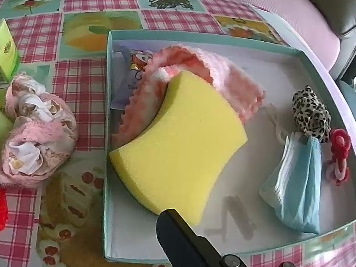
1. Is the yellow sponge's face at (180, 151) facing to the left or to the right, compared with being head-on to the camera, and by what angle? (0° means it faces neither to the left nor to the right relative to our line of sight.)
27 degrees to the right
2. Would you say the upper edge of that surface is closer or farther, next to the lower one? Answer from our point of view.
farther
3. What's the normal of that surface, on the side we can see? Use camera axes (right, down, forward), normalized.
[0.44, -0.22, -0.87]
